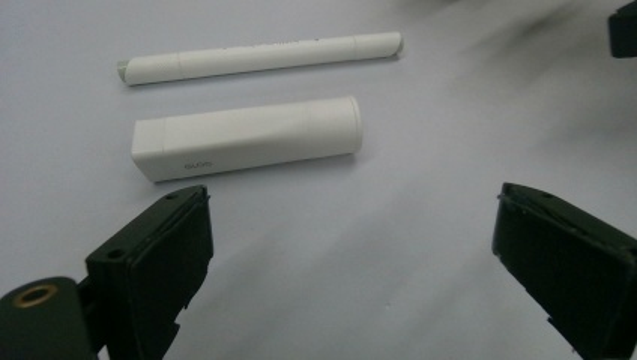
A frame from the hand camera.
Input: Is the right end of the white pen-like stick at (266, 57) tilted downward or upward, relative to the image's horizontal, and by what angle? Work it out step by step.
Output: Ends: right (401, 43); left (119, 73)
Result: 6° up.
